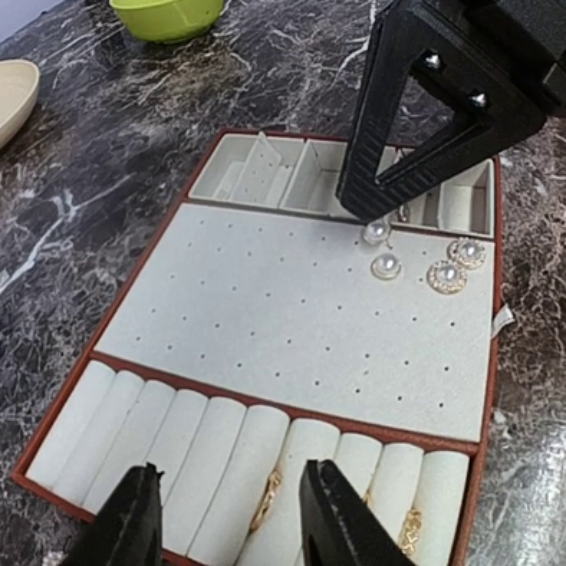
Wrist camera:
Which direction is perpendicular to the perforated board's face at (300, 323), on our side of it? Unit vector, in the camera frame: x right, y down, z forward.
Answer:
[-0.12, -0.61, -0.79]
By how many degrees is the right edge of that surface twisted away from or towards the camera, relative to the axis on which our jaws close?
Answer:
11° towards the camera
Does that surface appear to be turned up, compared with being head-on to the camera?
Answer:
Yes
